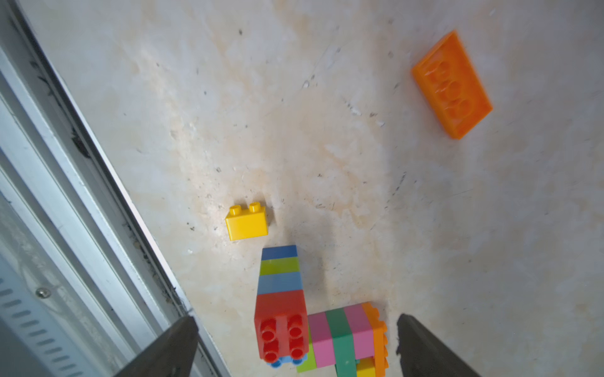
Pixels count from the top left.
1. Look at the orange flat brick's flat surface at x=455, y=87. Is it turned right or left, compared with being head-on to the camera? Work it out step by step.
Normal (right, down, forward): x=0.12, y=0.26, z=-0.96
Result: right
